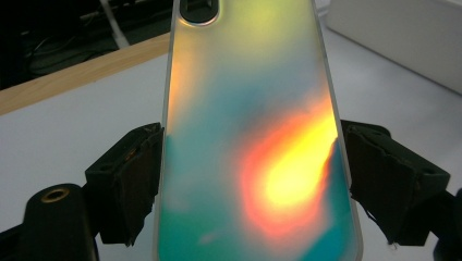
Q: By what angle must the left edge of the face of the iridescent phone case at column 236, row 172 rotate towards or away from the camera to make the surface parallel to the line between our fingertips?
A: turn it 3° away from the camera
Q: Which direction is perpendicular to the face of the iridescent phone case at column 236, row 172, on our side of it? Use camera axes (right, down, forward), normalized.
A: x=0.06, y=-0.26, z=-0.96
